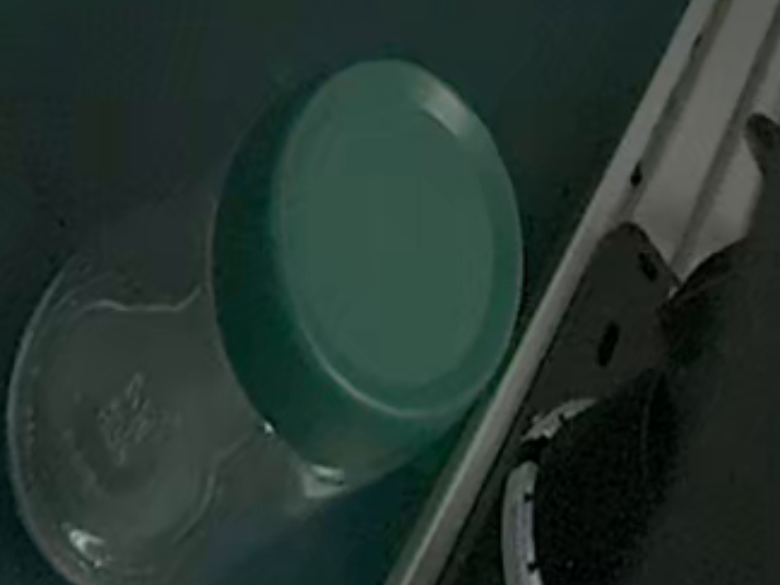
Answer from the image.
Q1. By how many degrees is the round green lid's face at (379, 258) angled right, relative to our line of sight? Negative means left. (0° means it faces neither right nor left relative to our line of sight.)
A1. 40

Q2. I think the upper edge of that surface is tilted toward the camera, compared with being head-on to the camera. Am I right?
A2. nope

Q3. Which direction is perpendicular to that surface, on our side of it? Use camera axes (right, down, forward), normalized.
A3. x=0.61, y=-0.30, z=-0.73

